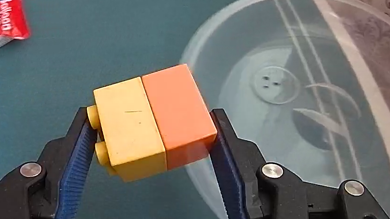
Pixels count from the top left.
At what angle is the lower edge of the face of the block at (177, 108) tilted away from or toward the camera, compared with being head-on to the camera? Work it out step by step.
Normal (right, down, forward): (0.08, -0.42, -0.91)
Result: 25 degrees toward

